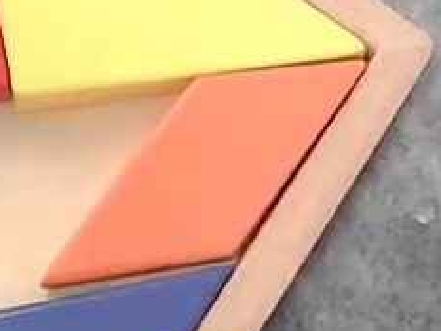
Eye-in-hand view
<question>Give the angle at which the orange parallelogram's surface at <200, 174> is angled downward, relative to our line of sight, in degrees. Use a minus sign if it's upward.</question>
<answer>-14</answer>
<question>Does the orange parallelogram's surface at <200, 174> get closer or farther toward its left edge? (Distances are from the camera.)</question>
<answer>Closer</answer>
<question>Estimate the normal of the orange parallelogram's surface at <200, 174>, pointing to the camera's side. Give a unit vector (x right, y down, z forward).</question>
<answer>[0.17, -0.24, -0.96]</answer>
